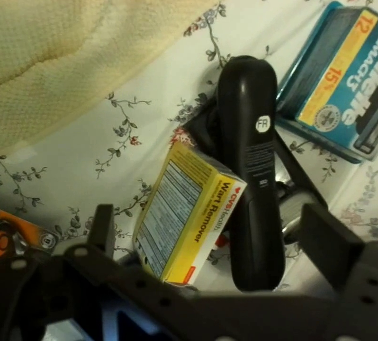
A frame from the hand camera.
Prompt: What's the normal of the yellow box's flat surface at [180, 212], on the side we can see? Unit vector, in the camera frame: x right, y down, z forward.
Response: [-0.80, -0.27, -0.54]

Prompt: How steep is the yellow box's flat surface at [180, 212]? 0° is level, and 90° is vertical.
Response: 73°

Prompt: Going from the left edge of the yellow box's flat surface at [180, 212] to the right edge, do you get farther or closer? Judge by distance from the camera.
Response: Closer

